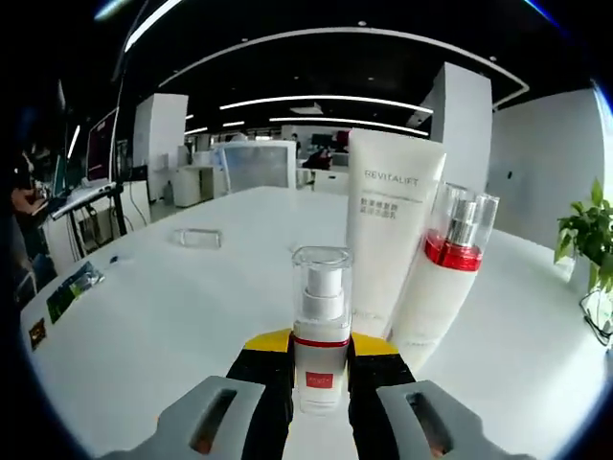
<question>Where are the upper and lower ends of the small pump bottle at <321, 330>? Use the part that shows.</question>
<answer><325, 246> and <316, 412></answer>
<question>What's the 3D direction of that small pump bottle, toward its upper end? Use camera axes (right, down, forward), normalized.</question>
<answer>x=0.03, y=-1.00, z=-0.03</answer>
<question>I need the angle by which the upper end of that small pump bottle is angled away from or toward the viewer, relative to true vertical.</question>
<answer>away by 19°</answer>
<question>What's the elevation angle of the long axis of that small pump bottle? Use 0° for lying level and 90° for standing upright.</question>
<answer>71°</answer>
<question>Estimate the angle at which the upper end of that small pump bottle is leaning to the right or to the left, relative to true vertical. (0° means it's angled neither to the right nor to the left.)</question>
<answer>left by 5°</answer>
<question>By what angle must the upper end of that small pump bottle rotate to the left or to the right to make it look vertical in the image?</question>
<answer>turn it left by 3°</answer>
